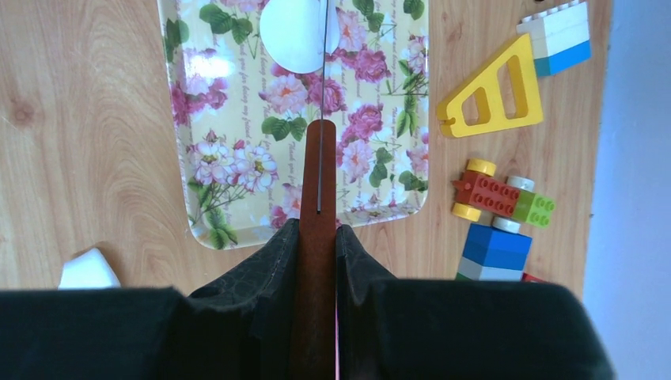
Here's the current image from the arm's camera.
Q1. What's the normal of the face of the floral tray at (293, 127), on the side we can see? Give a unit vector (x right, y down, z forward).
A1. [0.39, 0.18, -0.90]

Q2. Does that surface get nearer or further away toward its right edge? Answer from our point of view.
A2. Further away

